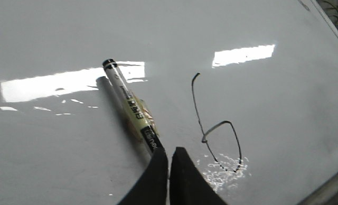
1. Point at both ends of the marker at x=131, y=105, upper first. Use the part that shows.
x=105, y=60 and x=156, y=150
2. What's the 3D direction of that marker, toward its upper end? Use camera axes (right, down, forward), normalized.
(-0.51, -0.84, 0.19)
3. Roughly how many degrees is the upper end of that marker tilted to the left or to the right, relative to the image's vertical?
left by 29°
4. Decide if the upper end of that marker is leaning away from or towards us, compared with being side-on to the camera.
away
